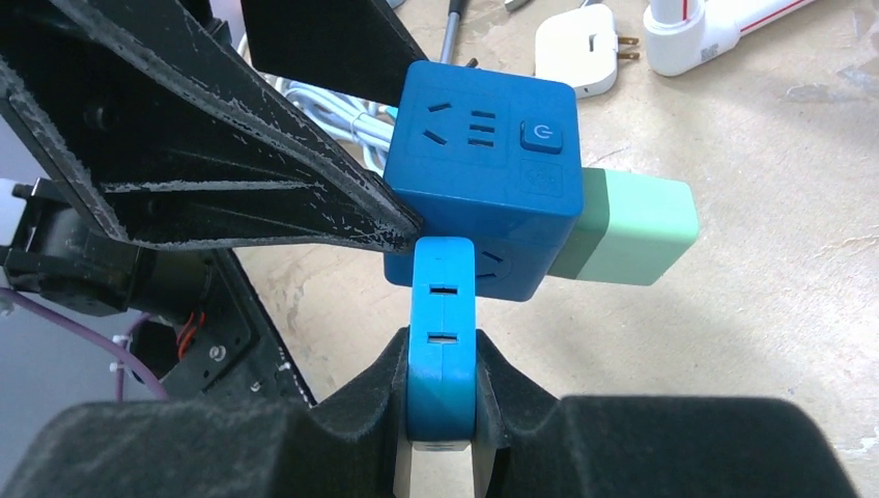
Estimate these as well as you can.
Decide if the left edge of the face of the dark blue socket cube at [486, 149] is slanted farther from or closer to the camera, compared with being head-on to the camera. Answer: closer
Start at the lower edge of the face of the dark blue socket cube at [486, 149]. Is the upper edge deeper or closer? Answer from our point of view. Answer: deeper
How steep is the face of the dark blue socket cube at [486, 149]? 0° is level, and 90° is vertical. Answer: 32°
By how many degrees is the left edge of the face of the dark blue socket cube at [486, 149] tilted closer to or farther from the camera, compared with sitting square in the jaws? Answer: closer by 6°
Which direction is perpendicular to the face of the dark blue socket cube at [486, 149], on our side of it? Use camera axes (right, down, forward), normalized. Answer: x=0.09, y=-0.51, z=-0.86
